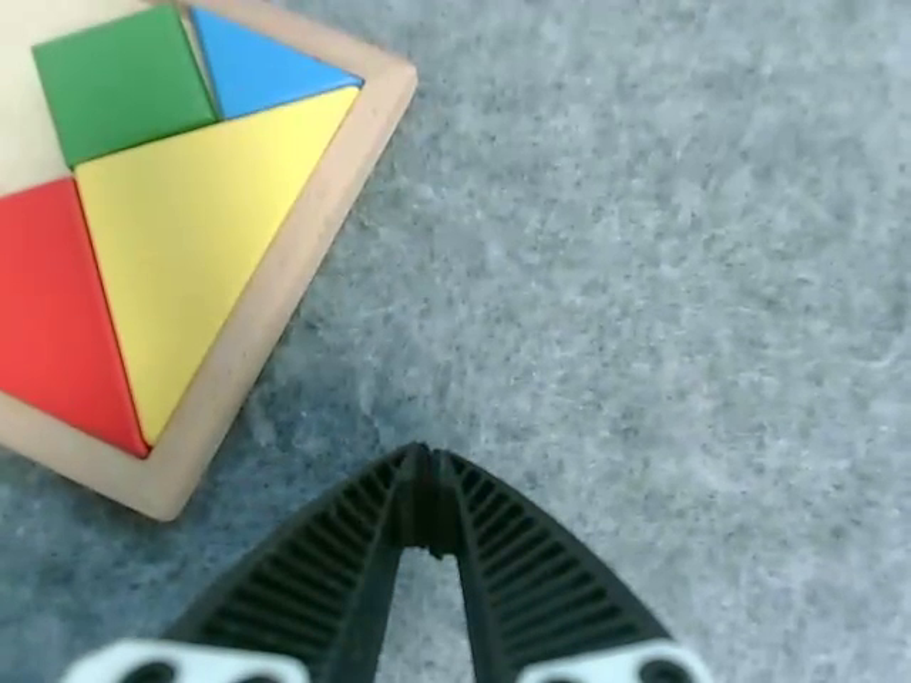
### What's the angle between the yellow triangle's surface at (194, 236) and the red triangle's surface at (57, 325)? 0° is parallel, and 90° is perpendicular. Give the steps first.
Normal (right, down, forward): [0.03, -0.24, -0.97]
Other normal: [0.02, -0.24, -0.97]
Result: 1°

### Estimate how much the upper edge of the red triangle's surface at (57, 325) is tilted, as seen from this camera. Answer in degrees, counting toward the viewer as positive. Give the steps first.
Normal (right, down, forward): [0.02, -0.24, -0.97]
Result: -17

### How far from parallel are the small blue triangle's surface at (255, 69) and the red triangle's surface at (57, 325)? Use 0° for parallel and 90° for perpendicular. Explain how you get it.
Normal (right, down, forward): [0.03, -0.27, -0.96]
Other normal: [0.02, -0.24, -0.97]
Result: 2°

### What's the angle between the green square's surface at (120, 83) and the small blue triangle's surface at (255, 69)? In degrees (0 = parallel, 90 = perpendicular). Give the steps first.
Normal (right, down, forward): [0.01, -0.25, -0.97]
Other normal: [0.03, -0.27, -0.96]
Result: 1°

